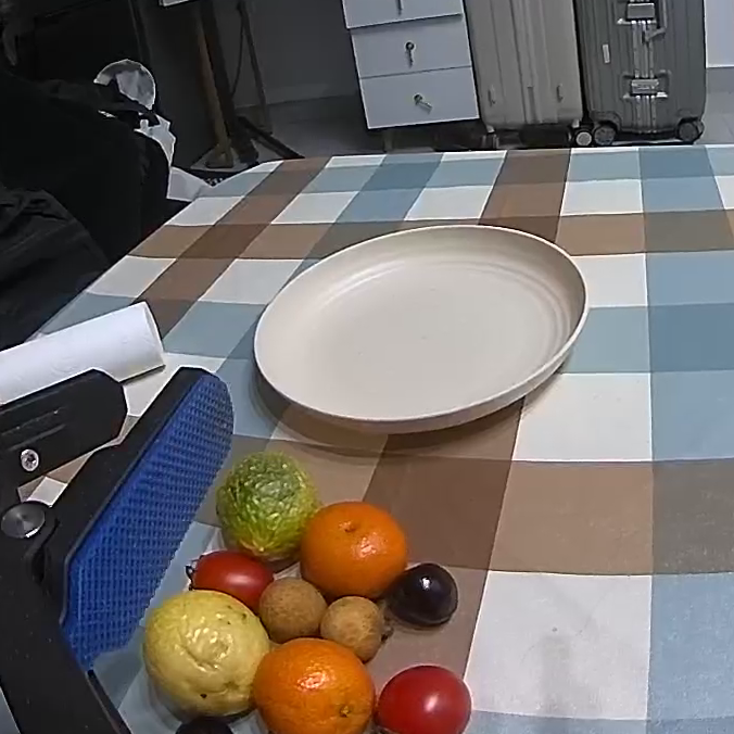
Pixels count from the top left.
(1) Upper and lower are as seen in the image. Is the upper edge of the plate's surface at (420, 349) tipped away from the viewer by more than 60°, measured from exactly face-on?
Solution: No
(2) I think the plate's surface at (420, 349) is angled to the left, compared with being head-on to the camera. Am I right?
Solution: Yes
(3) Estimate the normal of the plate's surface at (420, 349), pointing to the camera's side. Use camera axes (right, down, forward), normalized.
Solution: [-0.21, -0.76, -0.62]
